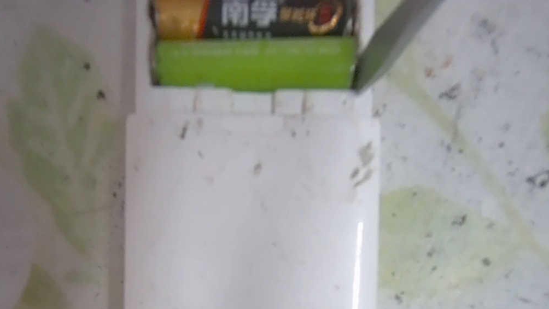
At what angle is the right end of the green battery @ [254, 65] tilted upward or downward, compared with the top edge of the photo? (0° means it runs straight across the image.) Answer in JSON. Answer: {"direction": "up", "degrees": 1}
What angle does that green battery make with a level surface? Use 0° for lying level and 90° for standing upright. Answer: 1 degree.
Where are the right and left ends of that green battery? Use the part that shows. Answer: [355, 63] and [154, 66]
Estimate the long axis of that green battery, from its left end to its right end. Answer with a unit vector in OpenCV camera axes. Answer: (1.00, 0.01, 0.04)
